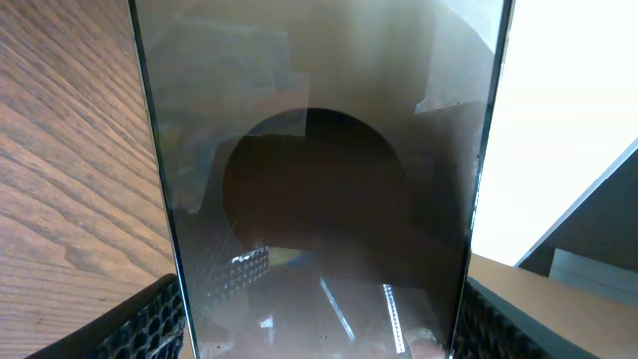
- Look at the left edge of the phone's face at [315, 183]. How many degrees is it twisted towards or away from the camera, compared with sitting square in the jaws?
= away from the camera by 1°
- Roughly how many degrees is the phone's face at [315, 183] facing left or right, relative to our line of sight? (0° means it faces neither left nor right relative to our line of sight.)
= left by 3°
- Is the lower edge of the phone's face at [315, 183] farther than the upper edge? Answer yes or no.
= yes
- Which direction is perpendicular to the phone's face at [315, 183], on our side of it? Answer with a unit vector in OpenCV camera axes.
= x=-0.04, y=0.31, z=-0.95
